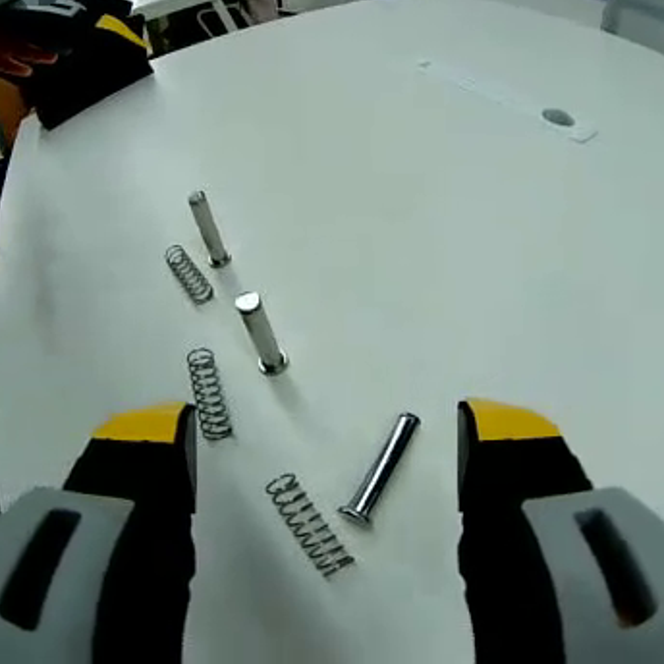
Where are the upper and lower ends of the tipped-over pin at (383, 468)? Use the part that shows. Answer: (412, 413) and (351, 520)
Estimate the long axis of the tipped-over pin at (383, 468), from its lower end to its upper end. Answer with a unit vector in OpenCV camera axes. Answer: (0.50, -0.70, 0.51)
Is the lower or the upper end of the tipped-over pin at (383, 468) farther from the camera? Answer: The upper end.
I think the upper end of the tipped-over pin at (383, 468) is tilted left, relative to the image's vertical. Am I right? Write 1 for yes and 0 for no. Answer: 0
